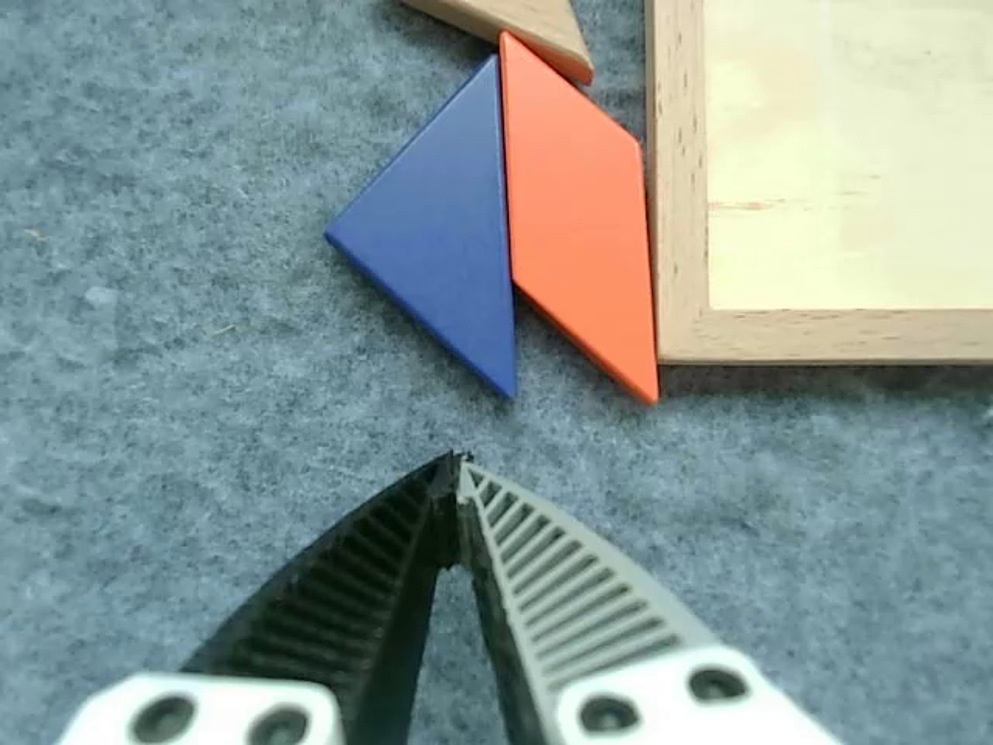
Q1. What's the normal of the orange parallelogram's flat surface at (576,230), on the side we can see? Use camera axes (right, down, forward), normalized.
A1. x=0.03, y=-0.09, z=-1.00

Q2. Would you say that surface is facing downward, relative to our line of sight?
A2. No.

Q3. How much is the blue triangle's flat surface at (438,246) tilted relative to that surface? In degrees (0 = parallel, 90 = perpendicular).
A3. 2 deg.

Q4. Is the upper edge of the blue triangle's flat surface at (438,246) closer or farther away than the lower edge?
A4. Farther away.

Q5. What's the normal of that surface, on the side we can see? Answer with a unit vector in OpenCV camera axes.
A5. x=0.00, y=-0.11, z=-0.99

